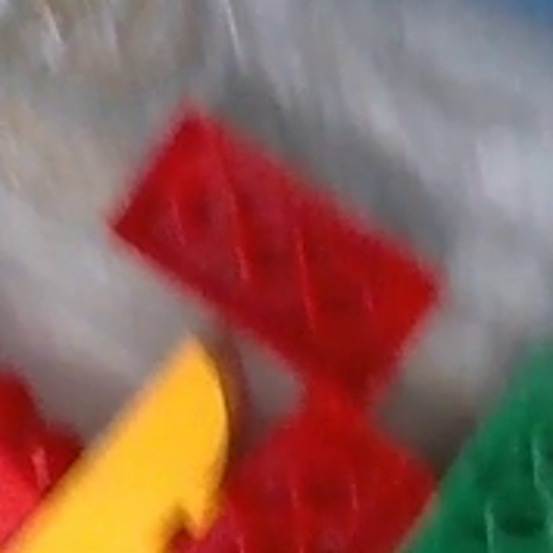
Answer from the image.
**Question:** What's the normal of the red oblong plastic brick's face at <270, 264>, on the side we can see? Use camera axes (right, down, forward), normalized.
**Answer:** (-0.10, 0.09, -0.99)

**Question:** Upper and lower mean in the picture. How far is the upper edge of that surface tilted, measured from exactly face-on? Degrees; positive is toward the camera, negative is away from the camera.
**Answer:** 4

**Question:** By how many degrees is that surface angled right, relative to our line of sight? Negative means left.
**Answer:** -6

